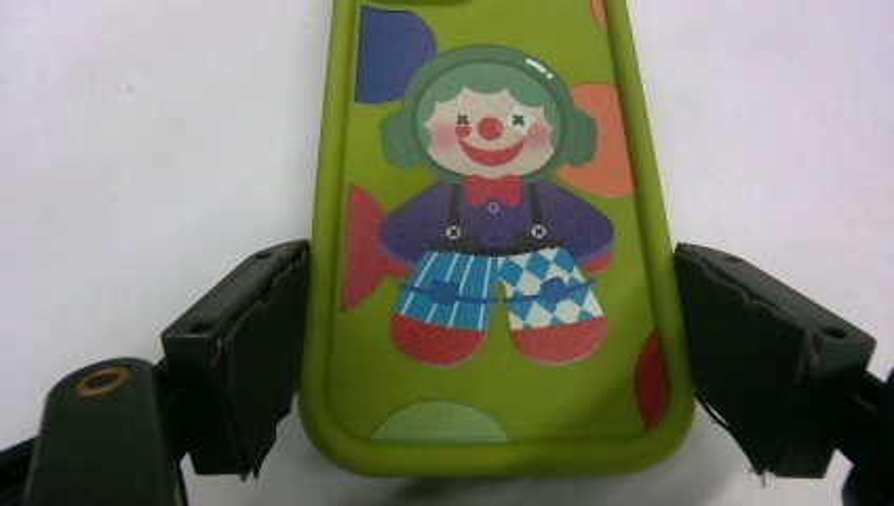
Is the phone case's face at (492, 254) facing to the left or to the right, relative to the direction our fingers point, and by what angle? 2 degrees right
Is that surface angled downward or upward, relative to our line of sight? Up
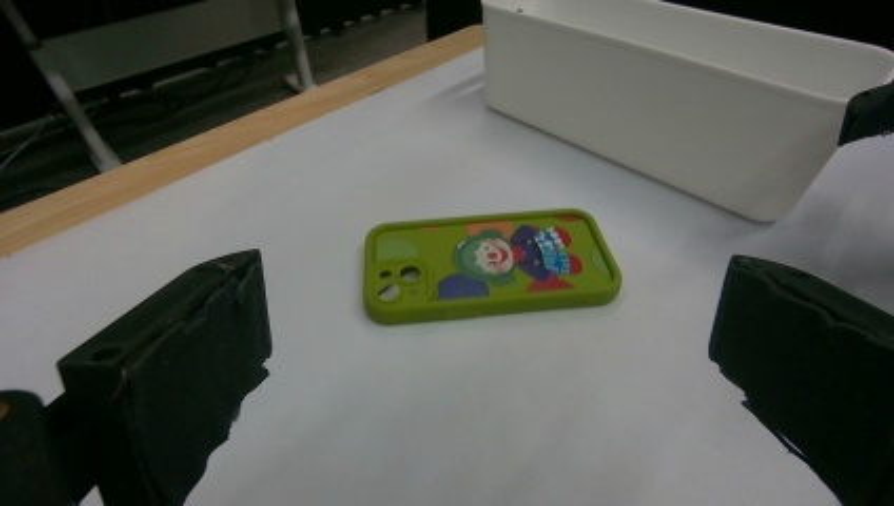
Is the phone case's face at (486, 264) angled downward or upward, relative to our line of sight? Up
